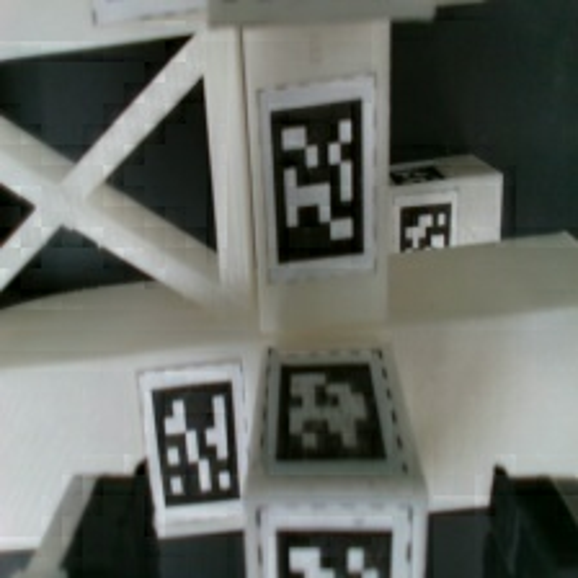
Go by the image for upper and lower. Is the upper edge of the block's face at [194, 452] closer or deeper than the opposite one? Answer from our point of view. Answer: Closer
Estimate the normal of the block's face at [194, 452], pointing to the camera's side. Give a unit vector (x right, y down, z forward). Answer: (0.01, 0.34, -0.94)
